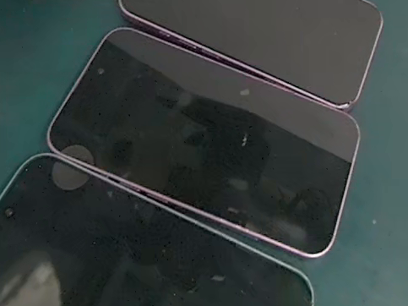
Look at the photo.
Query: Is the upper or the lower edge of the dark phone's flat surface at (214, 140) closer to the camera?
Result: lower
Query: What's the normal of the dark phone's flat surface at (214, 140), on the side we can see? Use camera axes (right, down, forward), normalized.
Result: (-0.01, -0.37, -0.93)
